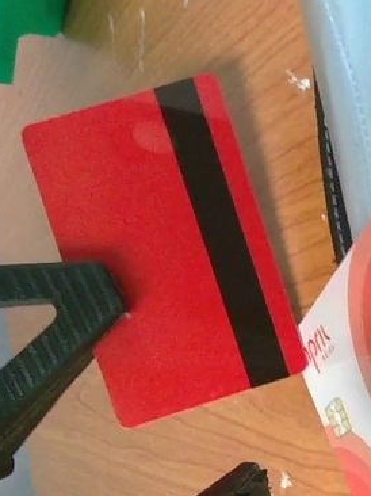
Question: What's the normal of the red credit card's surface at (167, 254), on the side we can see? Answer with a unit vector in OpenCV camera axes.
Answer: (-0.29, -0.12, -0.95)

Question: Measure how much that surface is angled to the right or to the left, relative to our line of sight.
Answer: 19° left

